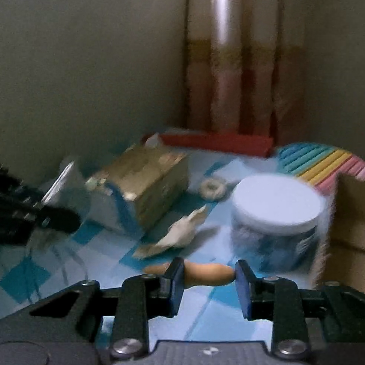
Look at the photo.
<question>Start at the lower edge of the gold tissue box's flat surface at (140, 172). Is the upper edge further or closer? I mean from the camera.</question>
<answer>further</answer>
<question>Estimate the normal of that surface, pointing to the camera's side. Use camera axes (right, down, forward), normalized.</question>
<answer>[-0.02, -0.86, -0.52]</answer>
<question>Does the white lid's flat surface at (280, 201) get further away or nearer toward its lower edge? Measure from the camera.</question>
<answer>nearer</answer>
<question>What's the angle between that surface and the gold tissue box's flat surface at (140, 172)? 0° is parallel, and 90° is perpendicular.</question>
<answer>2°</answer>
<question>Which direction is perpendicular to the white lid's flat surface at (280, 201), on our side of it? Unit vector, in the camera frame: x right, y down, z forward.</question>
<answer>[-0.05, -0.85, -0.52]</answer>
